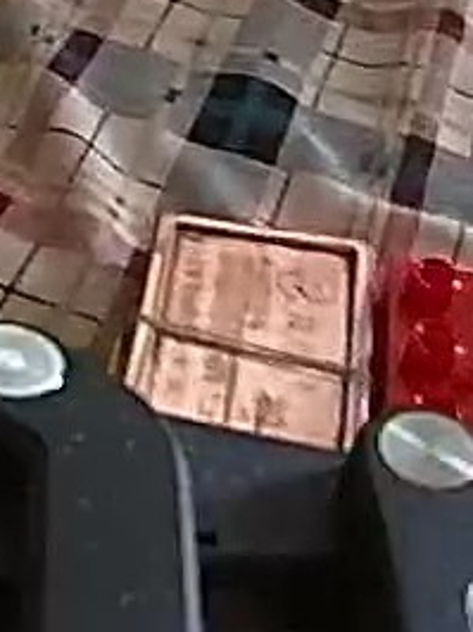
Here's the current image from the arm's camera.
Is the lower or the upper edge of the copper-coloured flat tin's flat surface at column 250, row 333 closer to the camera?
lower
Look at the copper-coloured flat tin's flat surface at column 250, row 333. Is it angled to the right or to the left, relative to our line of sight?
right
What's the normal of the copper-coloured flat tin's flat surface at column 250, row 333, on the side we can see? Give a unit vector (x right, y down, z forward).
(0.22, -0.71, -0.67)
